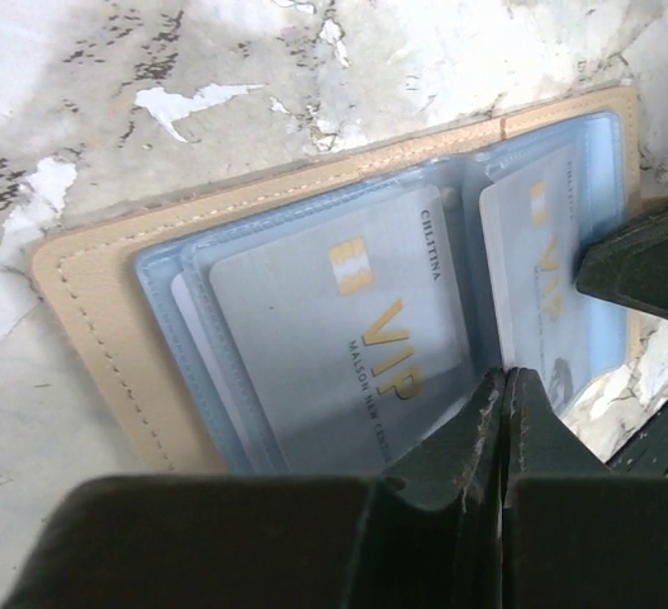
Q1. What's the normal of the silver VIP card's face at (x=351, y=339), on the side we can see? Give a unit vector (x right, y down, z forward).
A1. x=0.46, y=0.21, z=-0.86

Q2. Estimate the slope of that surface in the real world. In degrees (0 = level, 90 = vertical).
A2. 3°

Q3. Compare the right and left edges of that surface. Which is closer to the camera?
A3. the left edge

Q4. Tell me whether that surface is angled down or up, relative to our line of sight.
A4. down

